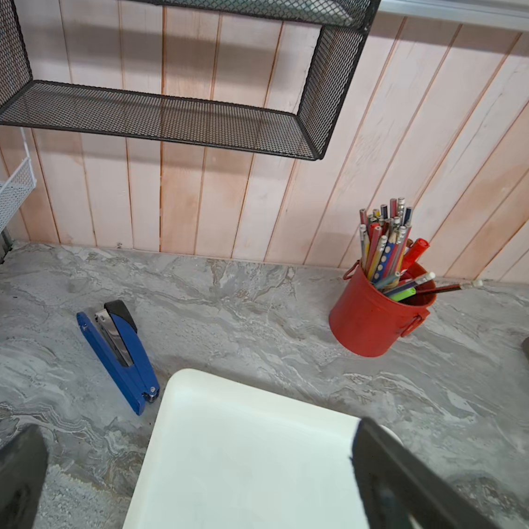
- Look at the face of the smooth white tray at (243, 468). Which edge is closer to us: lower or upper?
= lower
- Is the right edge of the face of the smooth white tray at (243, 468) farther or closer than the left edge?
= farther
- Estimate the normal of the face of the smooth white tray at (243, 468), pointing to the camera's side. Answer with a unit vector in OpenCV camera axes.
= [0.23, -0.69, -0.69]
